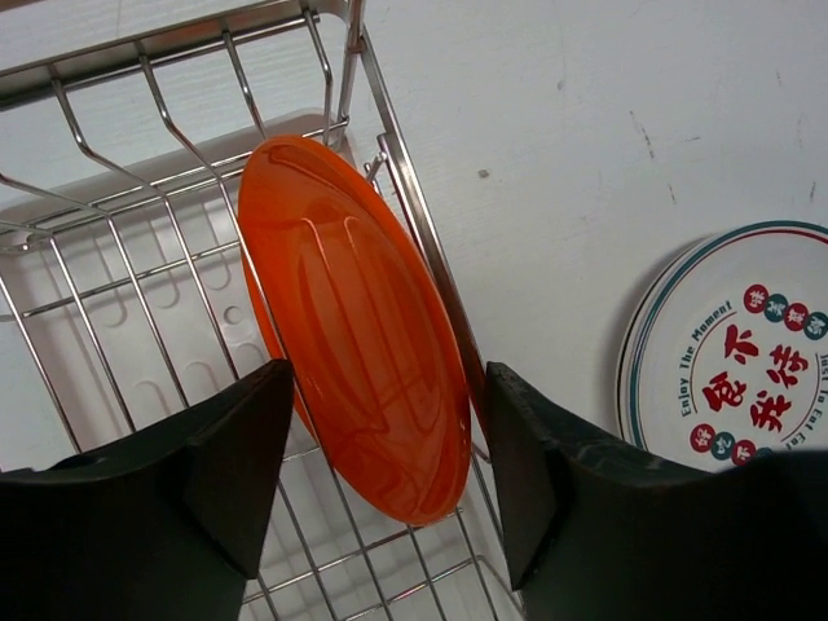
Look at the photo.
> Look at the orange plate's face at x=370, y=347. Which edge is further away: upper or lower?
Lower
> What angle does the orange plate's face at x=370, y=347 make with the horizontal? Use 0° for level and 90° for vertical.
56°
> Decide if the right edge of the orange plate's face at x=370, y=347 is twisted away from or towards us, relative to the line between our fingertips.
Towards
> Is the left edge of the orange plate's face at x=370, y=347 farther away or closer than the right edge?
Farther away
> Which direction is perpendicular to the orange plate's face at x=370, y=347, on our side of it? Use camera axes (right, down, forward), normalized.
[-0.68, 0.28, -0.68]
